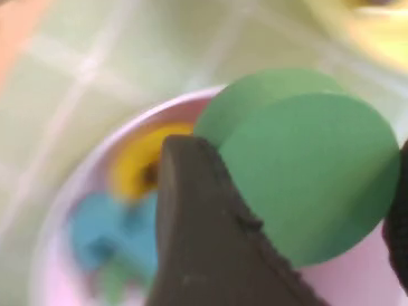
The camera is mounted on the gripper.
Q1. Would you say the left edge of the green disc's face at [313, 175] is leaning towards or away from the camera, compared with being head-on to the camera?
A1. Towards.

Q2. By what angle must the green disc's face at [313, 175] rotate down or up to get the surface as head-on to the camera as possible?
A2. Turn it up by 28°.

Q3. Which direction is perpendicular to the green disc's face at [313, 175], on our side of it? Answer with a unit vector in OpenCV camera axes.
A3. (0.25, 0.41, -0.88)

